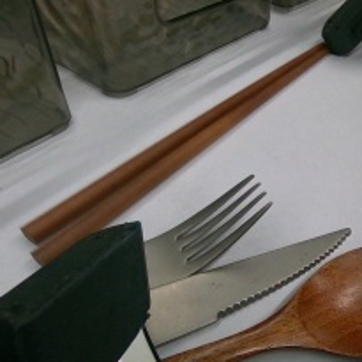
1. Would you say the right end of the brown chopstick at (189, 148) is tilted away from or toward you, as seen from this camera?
away from me
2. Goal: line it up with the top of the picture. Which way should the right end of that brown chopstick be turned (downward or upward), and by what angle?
turn it downward by 37 degrees
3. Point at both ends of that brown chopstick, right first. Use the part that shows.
(326, 47) and (38, 261)
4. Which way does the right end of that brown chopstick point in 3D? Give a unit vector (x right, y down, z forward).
x=0.65, y=-0.55, z=0.52
